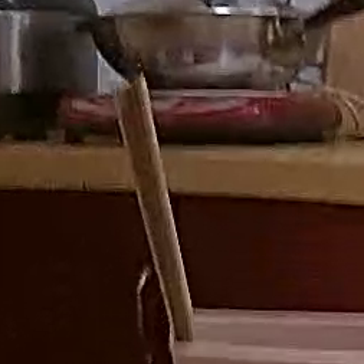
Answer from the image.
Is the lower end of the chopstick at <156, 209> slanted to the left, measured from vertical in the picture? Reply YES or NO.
NO
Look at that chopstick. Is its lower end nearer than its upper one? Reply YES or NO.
NO
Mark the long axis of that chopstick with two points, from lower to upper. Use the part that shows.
<187, 341> and <127, 77>
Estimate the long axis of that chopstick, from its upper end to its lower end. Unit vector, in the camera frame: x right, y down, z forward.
[0.21, 0.96, 0.18]
